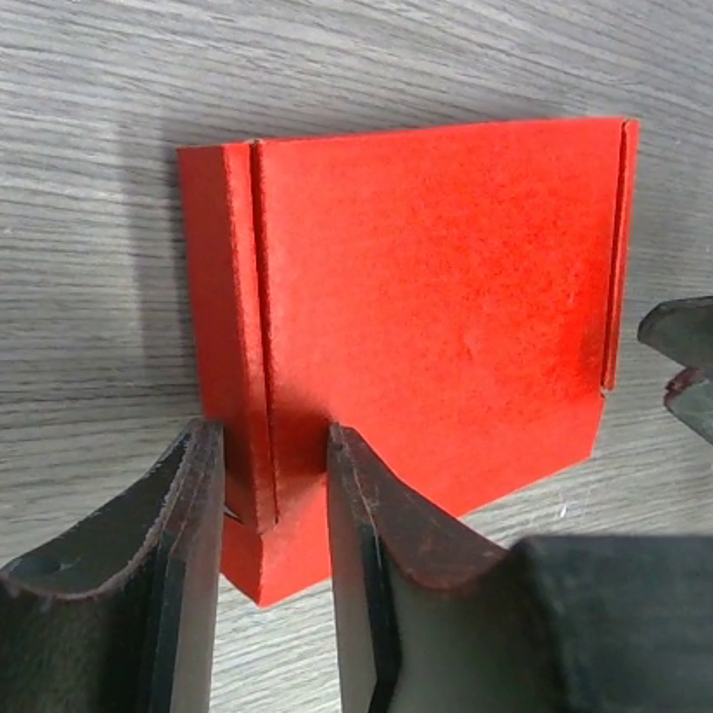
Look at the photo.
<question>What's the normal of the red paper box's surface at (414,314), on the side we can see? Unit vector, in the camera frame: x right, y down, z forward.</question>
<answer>[0.63, 0.25, -0.73]</answer>
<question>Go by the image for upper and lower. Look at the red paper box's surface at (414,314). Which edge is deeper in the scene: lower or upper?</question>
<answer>Lower</answer>
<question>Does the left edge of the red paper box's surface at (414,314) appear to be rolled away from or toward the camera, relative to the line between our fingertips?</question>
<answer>Toward</answer>
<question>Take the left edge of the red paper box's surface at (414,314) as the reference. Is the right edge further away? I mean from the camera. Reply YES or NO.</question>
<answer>YES</answer>
